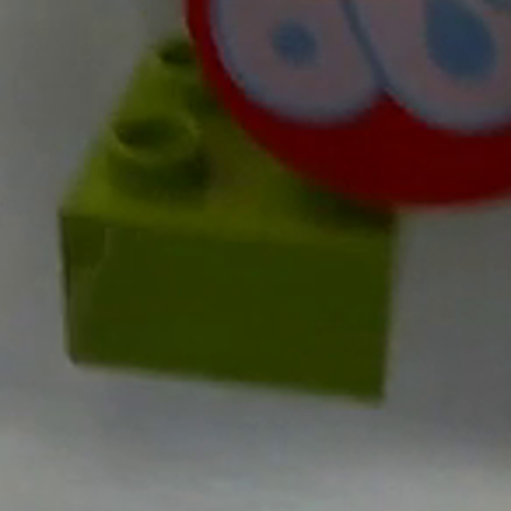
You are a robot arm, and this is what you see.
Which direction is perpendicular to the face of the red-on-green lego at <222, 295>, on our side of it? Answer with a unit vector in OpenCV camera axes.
x=-0.22, y=0.54, z=-0.81
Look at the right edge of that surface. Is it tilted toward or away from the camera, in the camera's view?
toward the camera
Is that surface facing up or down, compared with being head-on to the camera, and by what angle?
35 deg down
